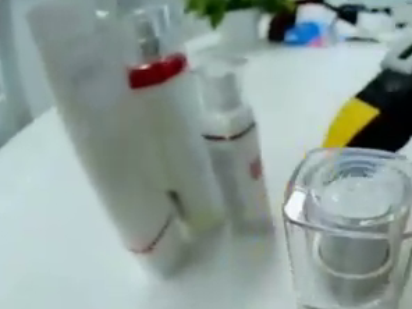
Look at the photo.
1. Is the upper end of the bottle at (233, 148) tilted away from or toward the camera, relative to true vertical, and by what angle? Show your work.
Ends: upper (216, 63); lower (255, 234)
Axis, lower to upper (right, down, forward): [-0.27, -0.87, -0.40]
Up: [-0.24, -0.85, -0.47]
Result: 4° away from the camera
